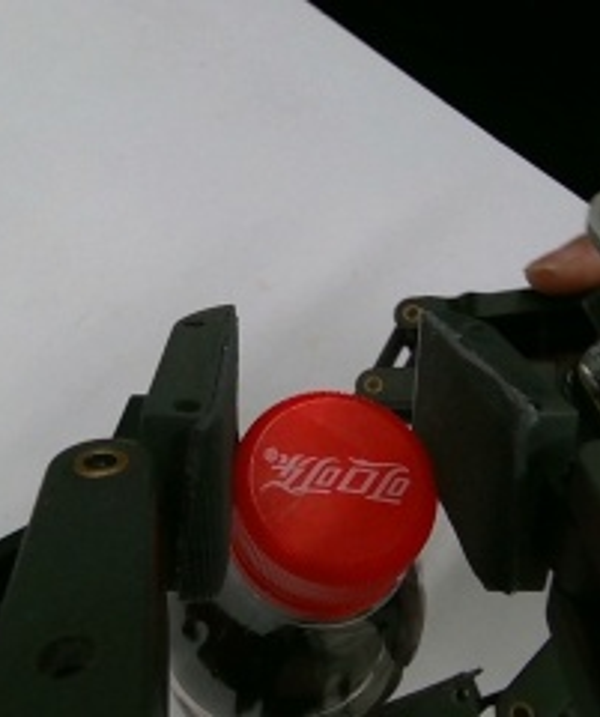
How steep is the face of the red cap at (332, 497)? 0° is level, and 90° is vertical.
7 deg
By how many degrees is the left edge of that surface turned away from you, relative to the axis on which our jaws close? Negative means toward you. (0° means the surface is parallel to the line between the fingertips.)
-8
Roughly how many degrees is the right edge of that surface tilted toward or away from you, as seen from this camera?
Away from me by 13 deg
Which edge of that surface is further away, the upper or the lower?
The upper edge
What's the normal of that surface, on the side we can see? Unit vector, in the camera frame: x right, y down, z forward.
(0.17, -0.51, -0.84)
